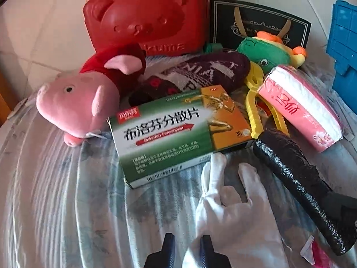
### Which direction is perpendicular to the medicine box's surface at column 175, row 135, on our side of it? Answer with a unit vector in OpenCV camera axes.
x=0.02, y=-0.53, z=-0.85

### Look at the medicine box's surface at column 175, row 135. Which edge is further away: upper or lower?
Upper

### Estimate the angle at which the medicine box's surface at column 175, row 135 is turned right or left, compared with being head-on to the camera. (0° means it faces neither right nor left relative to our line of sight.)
0 deg

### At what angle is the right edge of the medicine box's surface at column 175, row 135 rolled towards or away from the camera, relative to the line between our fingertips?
2 deg away

